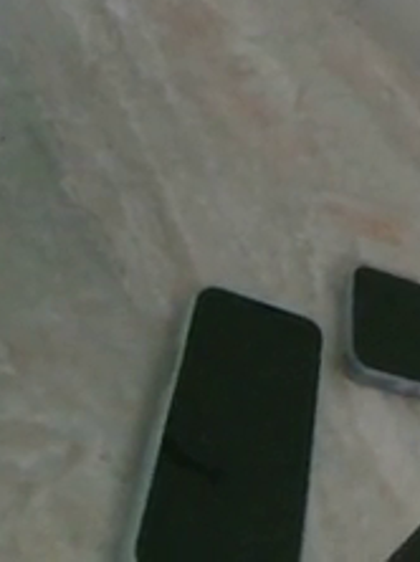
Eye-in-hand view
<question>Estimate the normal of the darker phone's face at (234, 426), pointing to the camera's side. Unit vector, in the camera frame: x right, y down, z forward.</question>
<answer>[0.42, -0.58, -0.70]</answer>
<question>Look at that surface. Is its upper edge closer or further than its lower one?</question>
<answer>further</answer>
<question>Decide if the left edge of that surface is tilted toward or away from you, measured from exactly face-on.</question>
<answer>toward me</answer>
